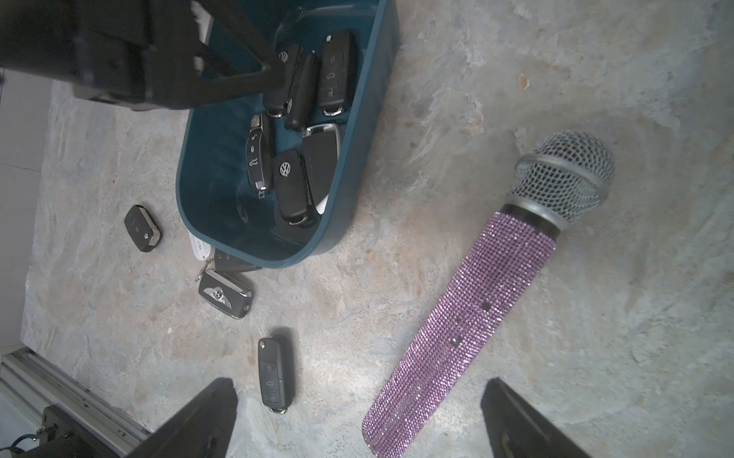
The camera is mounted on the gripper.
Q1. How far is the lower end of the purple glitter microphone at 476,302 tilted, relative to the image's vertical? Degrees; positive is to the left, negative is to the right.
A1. 34

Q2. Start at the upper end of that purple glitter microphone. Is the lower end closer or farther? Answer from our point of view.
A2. Farther

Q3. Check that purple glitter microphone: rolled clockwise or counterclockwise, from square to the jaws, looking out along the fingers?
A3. Clockwise

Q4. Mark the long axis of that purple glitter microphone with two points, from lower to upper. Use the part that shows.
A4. 373,454 and 589,134

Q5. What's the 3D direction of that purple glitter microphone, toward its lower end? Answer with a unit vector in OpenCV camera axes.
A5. x=-0.49, y=0.86, z=0.17

